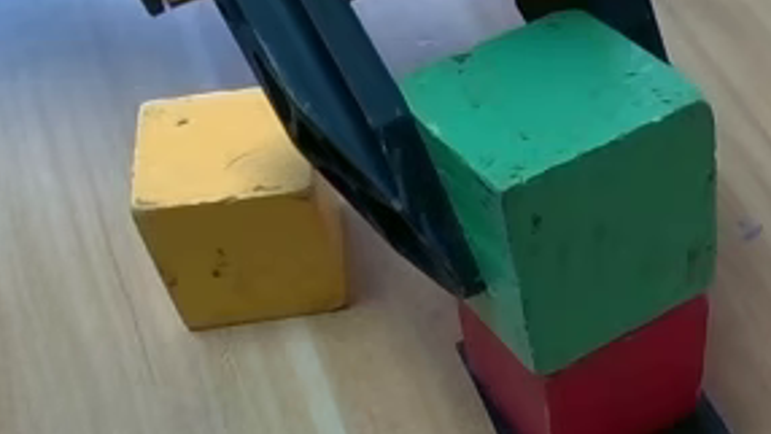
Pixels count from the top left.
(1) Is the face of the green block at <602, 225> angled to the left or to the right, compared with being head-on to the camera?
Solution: right
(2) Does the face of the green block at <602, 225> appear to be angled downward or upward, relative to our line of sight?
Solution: down
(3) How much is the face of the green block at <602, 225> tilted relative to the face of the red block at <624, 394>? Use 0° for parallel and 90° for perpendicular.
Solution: 7 degrees
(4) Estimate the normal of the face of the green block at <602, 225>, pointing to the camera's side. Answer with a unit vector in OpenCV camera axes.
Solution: x=0.41, y=0.45, z=-0.79
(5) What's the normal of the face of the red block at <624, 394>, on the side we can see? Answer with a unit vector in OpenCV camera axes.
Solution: x=0.39, y=0.56, z=-0.73
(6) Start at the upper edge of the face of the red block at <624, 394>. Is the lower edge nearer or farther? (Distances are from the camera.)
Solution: farther
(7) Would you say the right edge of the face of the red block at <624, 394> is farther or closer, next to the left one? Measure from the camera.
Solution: farther
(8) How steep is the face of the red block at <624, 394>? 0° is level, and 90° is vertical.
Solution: 89 degrees
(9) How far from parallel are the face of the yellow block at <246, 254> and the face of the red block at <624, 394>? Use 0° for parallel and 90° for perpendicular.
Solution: 22 degrees
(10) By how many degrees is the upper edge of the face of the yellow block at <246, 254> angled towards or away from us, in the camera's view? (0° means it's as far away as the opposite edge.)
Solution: towards by 41 degrees
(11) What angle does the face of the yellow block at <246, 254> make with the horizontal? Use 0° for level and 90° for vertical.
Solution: 86 degrees
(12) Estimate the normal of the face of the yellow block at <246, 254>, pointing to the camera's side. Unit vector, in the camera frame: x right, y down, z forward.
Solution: x=0.01, y=0.62, z=-0.78
